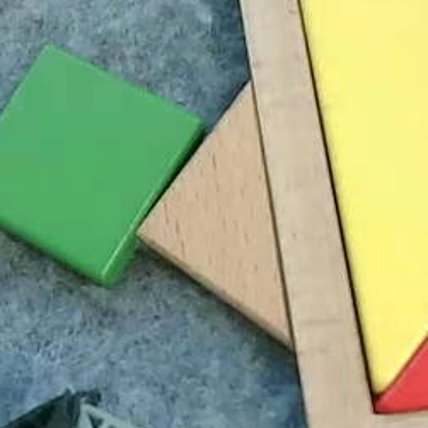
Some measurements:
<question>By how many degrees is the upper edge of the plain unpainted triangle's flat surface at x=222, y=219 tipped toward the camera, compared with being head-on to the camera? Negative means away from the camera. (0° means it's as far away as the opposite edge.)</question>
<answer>-15</answer>
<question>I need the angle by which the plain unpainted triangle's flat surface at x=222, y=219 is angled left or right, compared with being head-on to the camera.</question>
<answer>3 deg left</answer>
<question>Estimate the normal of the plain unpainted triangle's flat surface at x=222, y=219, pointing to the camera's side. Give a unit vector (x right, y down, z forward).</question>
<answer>x=-0.07, y=-0.27, z=-0.96</answer>
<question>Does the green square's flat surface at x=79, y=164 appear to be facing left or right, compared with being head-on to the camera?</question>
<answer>Left</answer>
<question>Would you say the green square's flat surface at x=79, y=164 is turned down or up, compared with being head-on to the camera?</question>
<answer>Up</answer>
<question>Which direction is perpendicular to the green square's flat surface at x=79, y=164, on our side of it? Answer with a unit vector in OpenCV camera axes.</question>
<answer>x=-0.08, y=-0.27, z=-0.96</answer>
